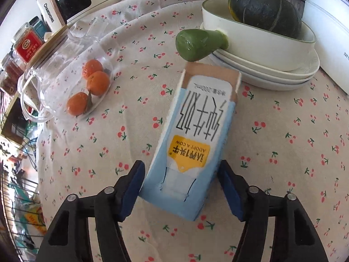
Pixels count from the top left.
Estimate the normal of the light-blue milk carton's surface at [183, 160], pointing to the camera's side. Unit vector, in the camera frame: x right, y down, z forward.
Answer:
[-0.22, -0.20, -0.95]
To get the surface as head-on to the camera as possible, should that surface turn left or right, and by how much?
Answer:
turn it 9° right
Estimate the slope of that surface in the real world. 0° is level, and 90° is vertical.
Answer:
10°
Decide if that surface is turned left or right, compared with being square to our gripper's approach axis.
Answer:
left
